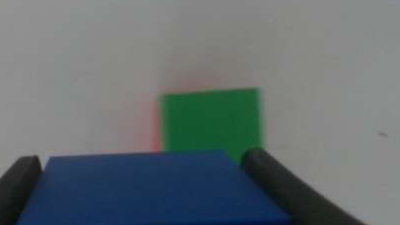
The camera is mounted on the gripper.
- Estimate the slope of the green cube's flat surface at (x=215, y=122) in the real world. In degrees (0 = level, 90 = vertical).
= 6 degrees
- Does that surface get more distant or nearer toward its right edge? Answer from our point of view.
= more distant
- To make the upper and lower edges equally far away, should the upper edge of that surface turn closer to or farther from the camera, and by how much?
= turn it 3 degrees closer to the camera
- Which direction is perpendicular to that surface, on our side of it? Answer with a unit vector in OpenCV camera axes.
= x=0.26, y=-0.08, z=-0.96
